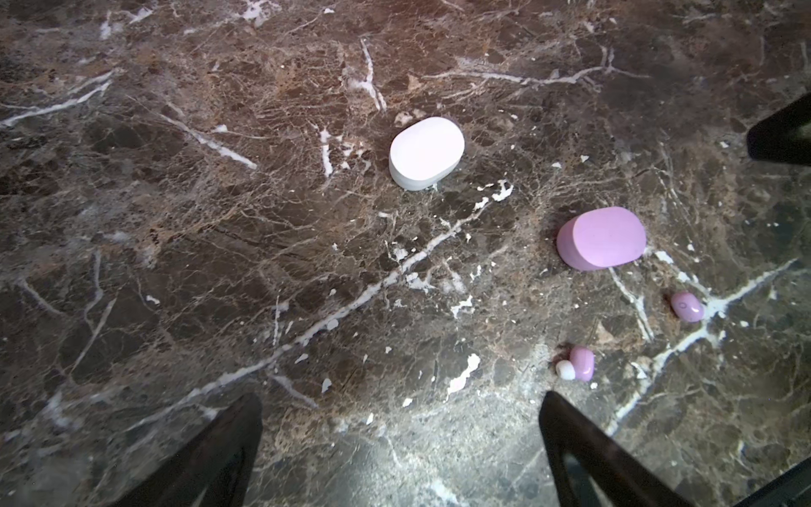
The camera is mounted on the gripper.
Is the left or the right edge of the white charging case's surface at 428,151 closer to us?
left

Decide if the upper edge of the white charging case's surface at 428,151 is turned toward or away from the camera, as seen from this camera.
away

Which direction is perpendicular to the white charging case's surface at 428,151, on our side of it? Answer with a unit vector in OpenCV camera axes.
(0.14, -0.19, -0.97)

